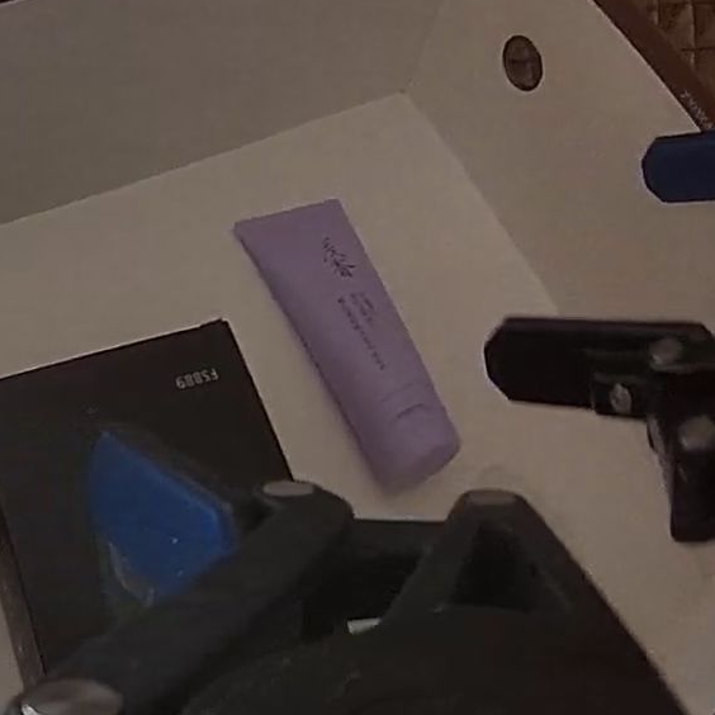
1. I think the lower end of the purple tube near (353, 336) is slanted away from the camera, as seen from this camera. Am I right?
no
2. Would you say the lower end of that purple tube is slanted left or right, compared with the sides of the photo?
right
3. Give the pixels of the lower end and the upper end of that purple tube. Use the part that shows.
(425, 478) and (272, 198)
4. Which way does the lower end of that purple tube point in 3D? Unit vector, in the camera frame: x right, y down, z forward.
x=0.44, y=0.76, z=-0.48
